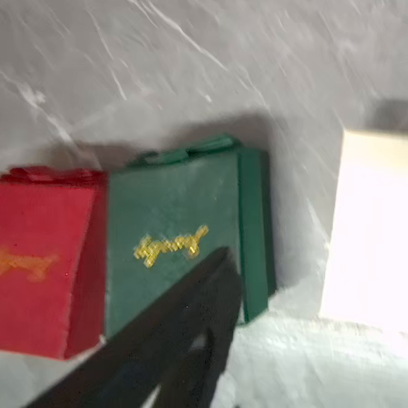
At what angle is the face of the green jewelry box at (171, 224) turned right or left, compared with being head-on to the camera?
Left by 39 degrees
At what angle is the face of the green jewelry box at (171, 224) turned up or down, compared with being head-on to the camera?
Down by 10 degrees
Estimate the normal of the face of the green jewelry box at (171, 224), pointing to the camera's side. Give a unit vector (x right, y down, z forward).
(-0.59, 0.11, -0.80)
